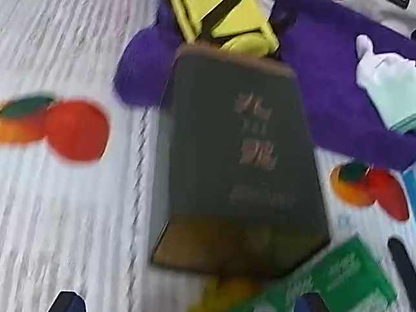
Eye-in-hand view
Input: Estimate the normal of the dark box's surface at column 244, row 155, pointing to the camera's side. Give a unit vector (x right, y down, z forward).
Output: x=0.30, y=-0.59, z=-0.75
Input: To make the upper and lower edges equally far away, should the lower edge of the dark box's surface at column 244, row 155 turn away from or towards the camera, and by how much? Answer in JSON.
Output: {"turn": "away", "degrees": 39}
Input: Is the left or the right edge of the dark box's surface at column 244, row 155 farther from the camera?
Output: The right edge
